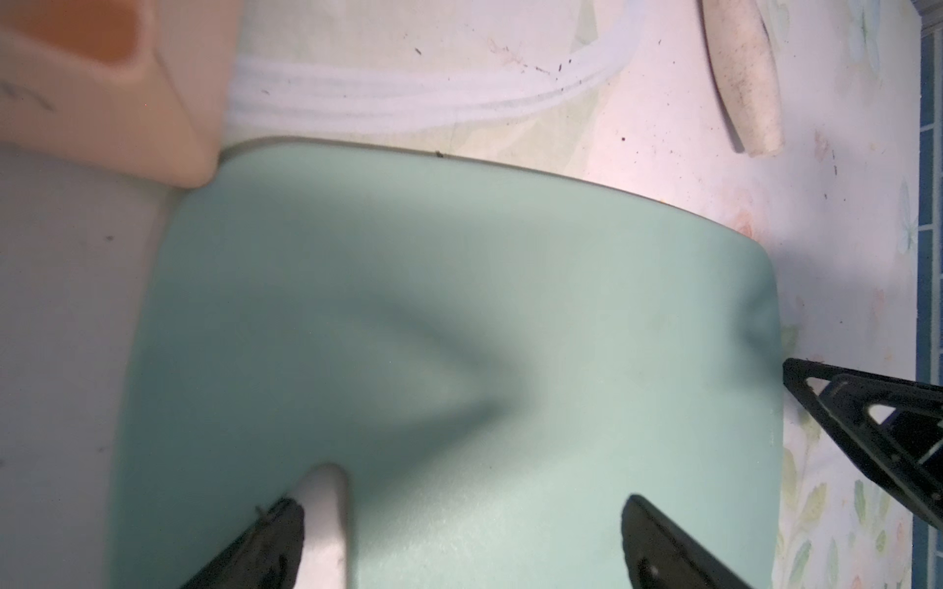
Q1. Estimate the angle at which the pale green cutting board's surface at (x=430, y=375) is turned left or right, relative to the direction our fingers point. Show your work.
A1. Normal (right, down, forward): x=0.47, y=-0.02, z=-0.88
Fingers: x=-0.02, y=-0.42, z=0.91
Result: 30 deg right.

